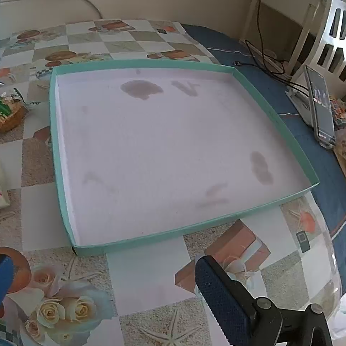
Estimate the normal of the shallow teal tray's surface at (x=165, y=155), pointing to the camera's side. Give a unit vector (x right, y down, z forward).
(0.28, -0.54, -0.79)

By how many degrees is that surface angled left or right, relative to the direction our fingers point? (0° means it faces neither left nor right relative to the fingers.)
0°

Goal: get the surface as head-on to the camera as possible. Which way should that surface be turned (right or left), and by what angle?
turn it left by 18°

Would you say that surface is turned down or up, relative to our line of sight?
up

